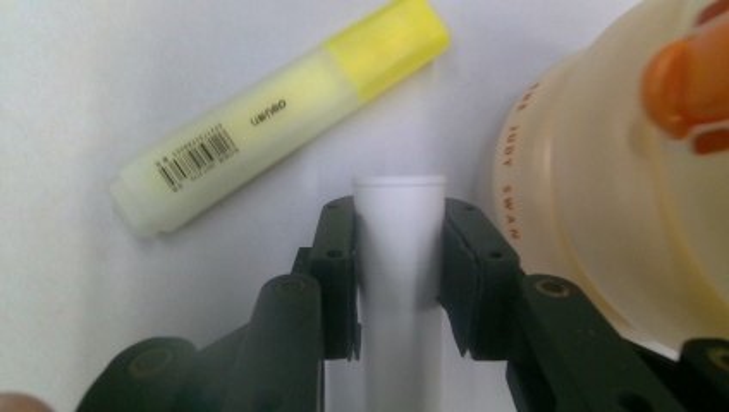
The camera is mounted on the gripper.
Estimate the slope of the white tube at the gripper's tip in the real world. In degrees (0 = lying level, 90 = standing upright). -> 13°.
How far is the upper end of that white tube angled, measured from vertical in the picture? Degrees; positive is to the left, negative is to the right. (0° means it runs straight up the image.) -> 3
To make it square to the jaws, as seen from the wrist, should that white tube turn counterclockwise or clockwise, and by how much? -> Turn it 4° clockwise.
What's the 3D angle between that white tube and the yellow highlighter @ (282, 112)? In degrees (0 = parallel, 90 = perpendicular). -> 60°.
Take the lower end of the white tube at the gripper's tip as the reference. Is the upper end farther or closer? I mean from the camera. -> Closer.
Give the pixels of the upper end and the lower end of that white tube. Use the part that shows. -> (394, 176) and (406, 411)
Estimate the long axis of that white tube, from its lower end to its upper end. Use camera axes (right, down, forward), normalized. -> x=-0.06, y=-0.99, z=-0.14
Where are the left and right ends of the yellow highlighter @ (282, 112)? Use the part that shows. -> (120, 216) and (439, 14)
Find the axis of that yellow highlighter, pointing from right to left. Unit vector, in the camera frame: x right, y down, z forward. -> x=-0.80, y=0.57, z=-0.16
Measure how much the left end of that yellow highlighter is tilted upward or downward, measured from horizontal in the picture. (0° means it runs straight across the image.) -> 32° downward.
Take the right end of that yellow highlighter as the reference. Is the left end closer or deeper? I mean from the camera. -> Closer.
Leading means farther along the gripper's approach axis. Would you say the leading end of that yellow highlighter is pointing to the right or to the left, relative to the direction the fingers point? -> To the right.
